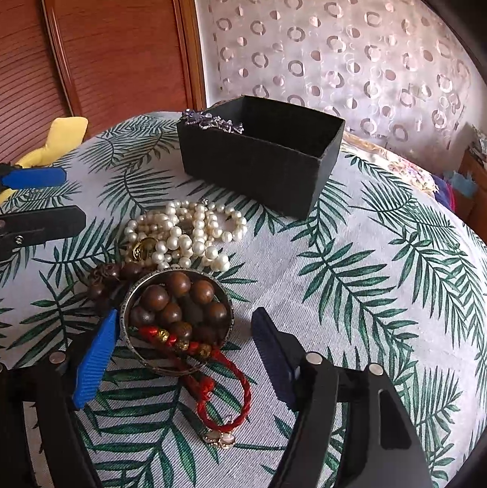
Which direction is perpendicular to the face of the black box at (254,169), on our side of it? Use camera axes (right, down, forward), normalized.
x=-0.53, y=0.64, z=-0.56
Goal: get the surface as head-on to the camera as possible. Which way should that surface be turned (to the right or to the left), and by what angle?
turn it 32° right
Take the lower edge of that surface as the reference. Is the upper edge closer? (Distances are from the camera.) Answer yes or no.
yes
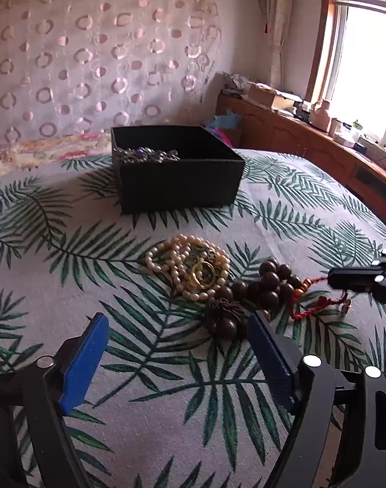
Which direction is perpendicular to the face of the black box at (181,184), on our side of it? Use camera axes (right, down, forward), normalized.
x=0.35, y=0.71, z=-0.62
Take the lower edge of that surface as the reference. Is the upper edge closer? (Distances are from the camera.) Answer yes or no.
yes
